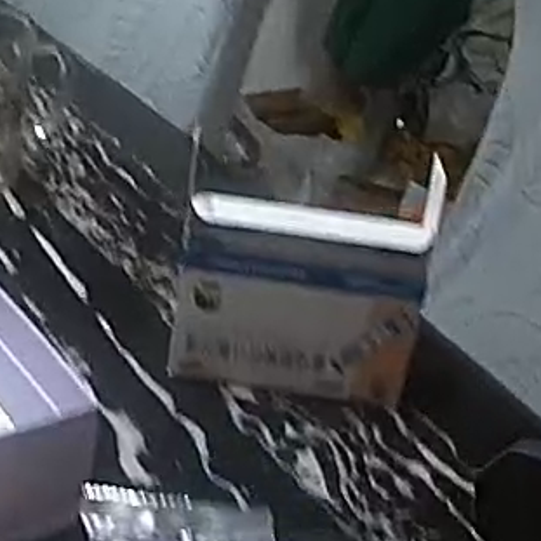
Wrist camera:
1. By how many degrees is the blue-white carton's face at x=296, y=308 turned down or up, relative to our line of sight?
down by 29°
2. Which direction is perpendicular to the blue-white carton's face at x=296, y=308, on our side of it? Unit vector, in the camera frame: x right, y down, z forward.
(-0.01, 0.45, -0.89)
